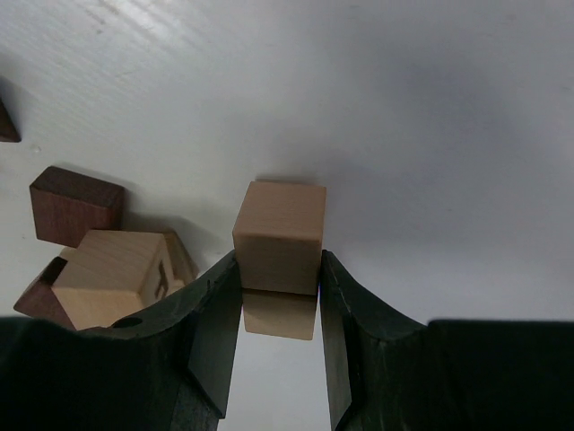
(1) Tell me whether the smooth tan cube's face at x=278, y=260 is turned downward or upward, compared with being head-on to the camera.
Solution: Down
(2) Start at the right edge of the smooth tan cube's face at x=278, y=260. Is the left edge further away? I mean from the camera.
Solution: Yep
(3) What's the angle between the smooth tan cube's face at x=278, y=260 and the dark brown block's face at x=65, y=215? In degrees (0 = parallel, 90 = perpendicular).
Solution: 5 degrees
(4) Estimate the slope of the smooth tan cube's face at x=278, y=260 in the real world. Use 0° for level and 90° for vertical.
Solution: 5 degrees
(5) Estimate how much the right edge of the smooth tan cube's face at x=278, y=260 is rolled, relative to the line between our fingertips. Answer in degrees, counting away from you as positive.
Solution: -5
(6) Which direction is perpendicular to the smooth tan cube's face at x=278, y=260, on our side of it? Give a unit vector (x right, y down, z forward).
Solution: [-0.11, 0.63, -0.77]
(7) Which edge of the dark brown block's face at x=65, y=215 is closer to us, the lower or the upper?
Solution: Upper
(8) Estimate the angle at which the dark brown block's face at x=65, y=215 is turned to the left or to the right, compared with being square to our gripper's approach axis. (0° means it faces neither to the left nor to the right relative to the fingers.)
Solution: 0 degrees
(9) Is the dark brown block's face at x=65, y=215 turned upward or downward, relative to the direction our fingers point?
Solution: Up
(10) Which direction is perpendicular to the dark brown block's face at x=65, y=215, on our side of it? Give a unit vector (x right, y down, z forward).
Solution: [-0.02, 0.63, -0.78]
